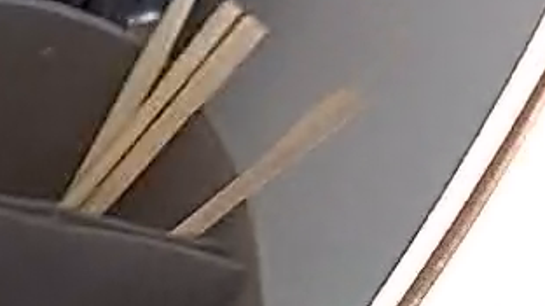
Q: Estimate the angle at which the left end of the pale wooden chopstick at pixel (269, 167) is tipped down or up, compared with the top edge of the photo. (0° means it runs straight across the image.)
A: down by 39°
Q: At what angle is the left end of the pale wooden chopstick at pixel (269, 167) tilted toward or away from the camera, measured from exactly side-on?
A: away by 1°
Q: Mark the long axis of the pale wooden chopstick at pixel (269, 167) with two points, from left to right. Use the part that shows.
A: (178, 241) and (358, 92)
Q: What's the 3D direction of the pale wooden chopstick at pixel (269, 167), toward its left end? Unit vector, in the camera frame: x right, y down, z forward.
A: [-0.79, 0.62, 0.01]
